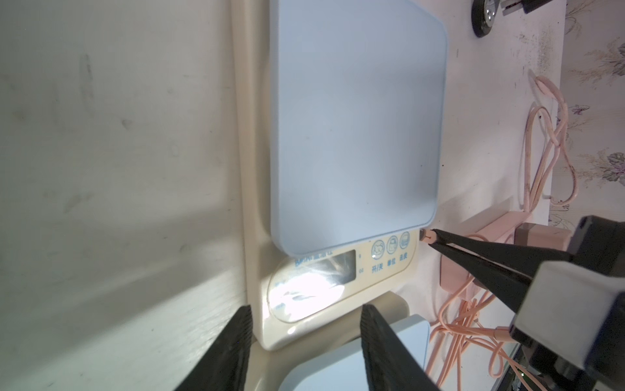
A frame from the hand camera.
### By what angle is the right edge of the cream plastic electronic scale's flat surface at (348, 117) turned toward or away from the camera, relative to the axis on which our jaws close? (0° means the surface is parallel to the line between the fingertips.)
32 degrees away

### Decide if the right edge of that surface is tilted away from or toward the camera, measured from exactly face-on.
away

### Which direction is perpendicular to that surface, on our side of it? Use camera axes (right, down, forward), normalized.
[0.54, 0.08, -0.84]

